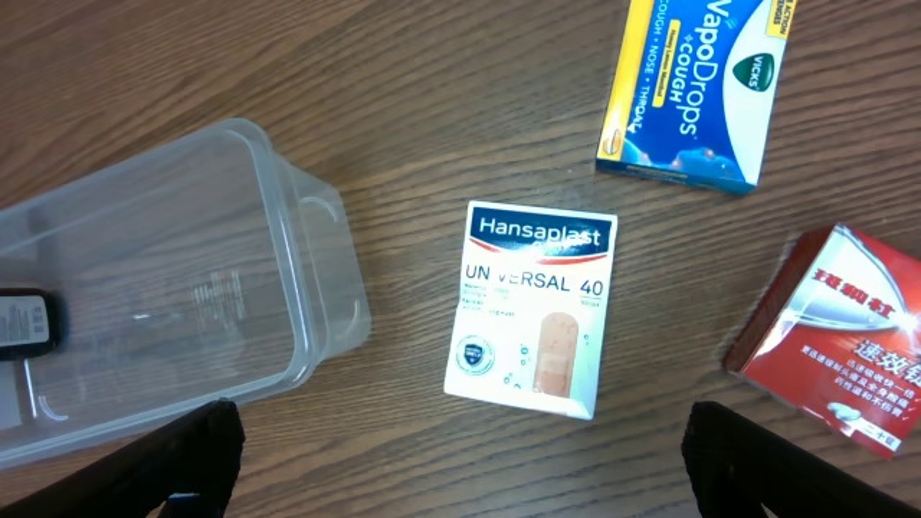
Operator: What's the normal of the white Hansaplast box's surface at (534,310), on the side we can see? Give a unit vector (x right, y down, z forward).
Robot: x=-0.21, y=-0.05, z=-0.98
